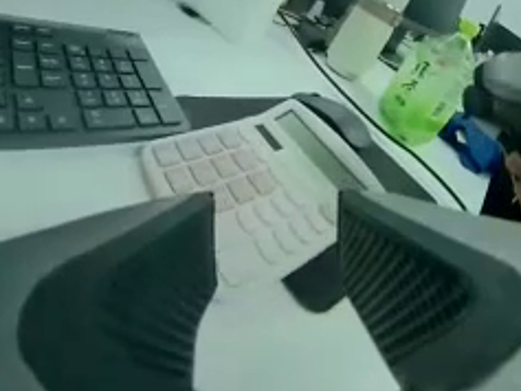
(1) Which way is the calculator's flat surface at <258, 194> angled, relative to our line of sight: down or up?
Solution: up
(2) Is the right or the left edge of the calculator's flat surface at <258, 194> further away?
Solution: right
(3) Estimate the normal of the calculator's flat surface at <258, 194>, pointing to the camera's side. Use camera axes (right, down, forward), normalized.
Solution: [0.33, -0.52, -0.79]
